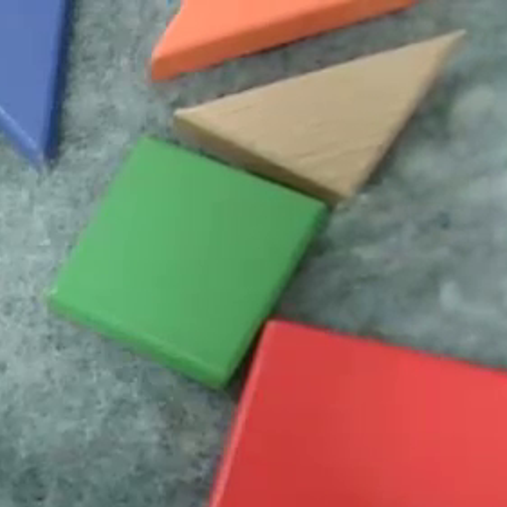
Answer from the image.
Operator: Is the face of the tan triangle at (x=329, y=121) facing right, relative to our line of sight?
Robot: yes
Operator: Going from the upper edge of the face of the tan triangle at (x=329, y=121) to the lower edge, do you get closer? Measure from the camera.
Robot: yes
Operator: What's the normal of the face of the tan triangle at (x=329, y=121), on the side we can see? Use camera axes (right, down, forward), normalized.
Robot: (0.09, -0.36, -0.93)
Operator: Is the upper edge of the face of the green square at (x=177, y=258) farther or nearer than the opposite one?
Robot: farther
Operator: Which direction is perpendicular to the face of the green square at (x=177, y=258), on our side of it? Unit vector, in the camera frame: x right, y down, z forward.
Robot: (0.09, -0.38, -0.92)
